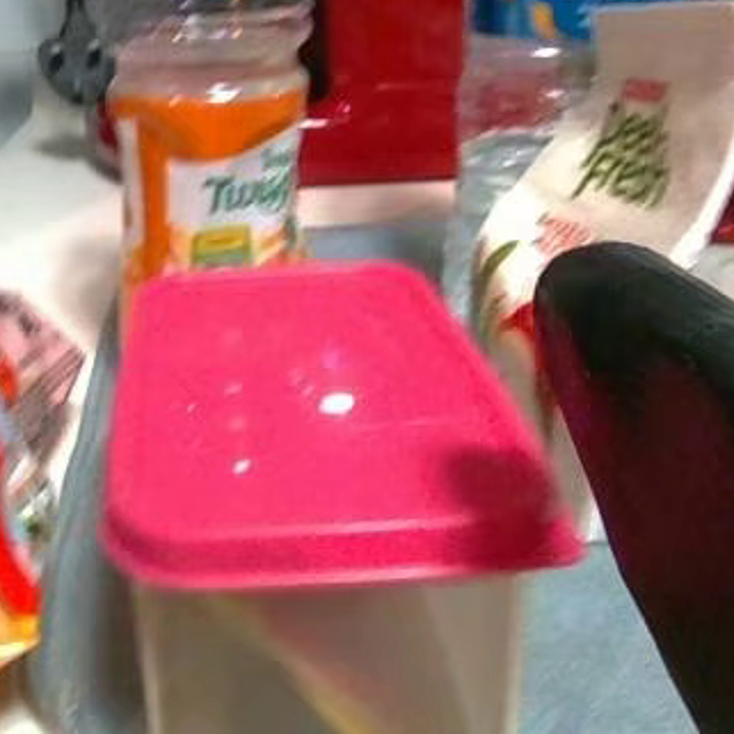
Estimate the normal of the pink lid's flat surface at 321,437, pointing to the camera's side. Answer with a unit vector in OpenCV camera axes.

(-0.02, -0.86, -0.52)

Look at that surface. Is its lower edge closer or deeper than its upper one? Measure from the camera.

Closer.

